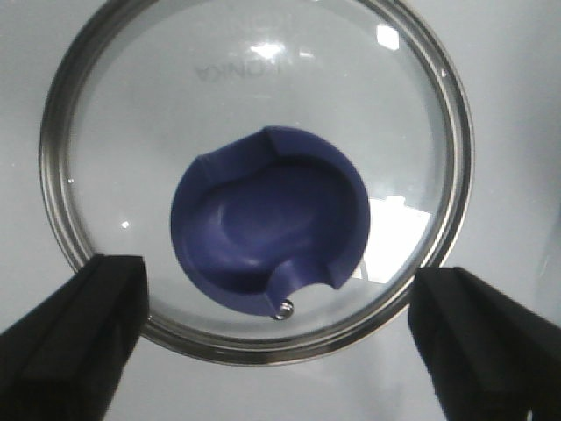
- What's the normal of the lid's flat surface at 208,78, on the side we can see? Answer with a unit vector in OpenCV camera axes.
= x=0.06, y=0.30, z=-0.95
